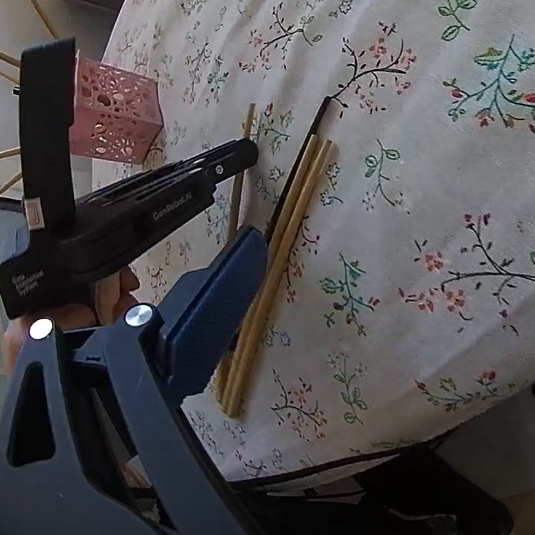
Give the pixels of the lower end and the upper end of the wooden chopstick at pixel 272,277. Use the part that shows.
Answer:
228,415 and 325,139
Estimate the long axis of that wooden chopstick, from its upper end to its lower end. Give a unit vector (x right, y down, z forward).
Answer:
[-0.30, 0.81, 0.50]
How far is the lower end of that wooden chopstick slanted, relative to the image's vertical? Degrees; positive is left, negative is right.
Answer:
19
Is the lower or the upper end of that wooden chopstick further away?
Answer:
Lower.
